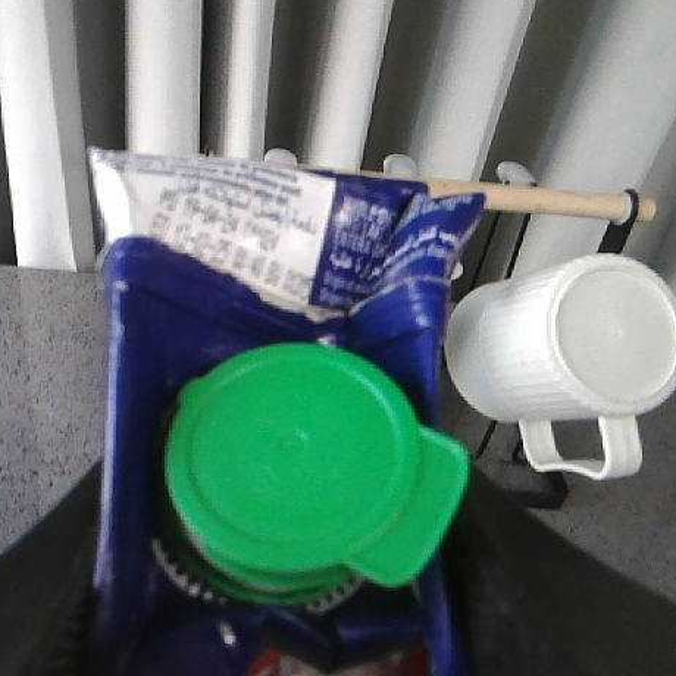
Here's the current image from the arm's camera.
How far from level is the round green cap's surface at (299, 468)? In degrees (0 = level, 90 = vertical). 30°
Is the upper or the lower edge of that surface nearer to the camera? lower
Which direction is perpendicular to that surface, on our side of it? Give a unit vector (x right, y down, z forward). (0.04, -0.37, -0.93)
